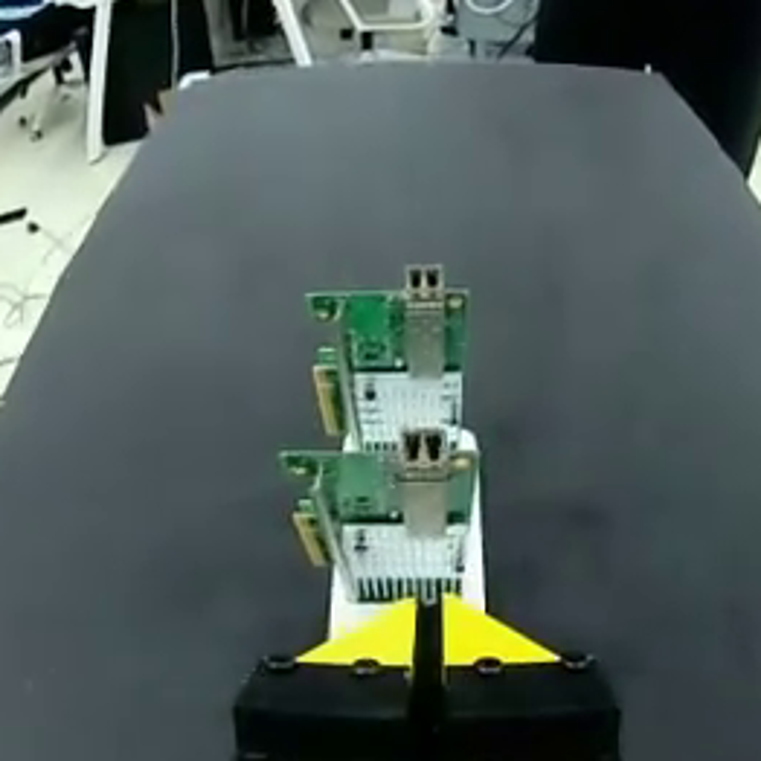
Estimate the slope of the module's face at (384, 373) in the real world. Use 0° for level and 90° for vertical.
89 deg.
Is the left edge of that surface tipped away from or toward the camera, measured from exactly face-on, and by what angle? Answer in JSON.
{"direction": "away", "degrees": 6}
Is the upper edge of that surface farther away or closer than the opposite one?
Closer.
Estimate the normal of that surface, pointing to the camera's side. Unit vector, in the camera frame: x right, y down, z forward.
(-0.07, 0.76, -0.65)
